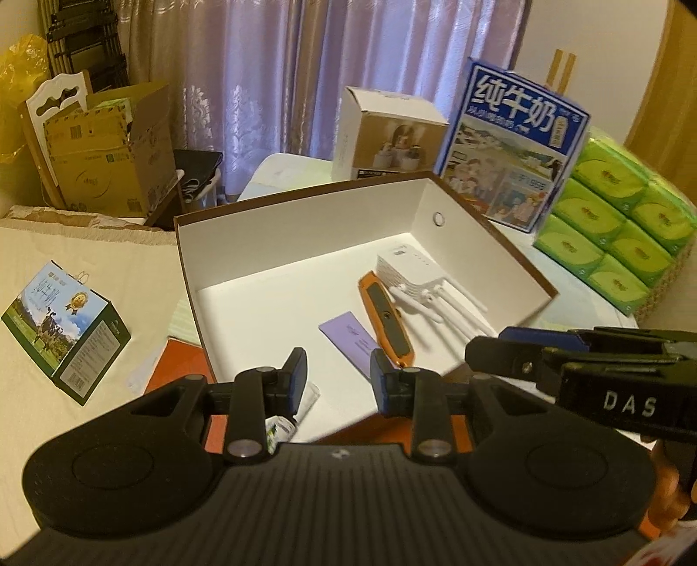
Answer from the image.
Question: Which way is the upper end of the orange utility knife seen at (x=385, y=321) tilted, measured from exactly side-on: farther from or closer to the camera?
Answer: Farther.

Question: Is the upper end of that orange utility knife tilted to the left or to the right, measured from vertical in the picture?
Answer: Left.

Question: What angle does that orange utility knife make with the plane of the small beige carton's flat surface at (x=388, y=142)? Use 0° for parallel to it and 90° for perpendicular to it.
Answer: 83°.

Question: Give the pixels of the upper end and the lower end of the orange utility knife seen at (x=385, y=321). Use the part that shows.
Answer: (x=365, y=273) and (x=405, y=368)

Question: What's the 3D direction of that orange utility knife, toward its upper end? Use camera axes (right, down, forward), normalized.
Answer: x=-0.28, y=-0.74, z=0.62

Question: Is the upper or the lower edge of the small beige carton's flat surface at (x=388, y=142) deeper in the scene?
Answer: The lower edge.

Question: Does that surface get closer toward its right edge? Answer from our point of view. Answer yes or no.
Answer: No.

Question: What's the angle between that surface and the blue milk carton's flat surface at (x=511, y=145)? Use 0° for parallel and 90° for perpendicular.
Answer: 22°.

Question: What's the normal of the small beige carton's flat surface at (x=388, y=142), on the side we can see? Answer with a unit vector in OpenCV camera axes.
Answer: x=0.15, y=0.76, z=-0.64

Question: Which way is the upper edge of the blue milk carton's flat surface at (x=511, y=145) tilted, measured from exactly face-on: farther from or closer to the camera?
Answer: Closer.

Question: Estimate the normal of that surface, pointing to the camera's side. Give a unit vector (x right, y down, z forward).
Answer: x=-0.23, y=0.71, z=-0.67

